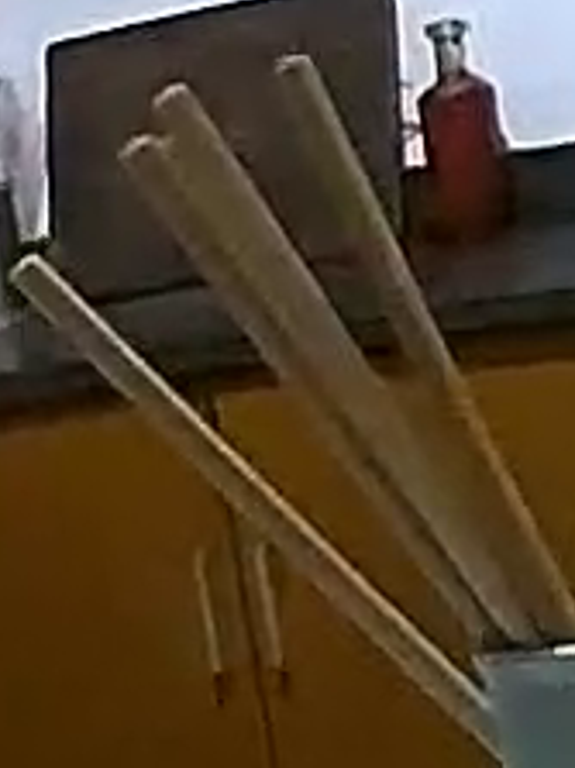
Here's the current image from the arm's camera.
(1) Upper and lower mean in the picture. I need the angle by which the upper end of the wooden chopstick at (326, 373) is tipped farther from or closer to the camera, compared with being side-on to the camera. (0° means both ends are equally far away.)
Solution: closer by 11°
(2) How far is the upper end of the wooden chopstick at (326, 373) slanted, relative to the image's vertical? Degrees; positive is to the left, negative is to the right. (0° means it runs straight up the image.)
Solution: 34
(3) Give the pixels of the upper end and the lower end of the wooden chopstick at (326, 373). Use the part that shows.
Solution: (147, 102) and (512, 642)
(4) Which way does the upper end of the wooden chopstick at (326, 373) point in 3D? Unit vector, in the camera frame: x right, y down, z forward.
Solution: x=-0.57, y=-0.80, z=-0.18
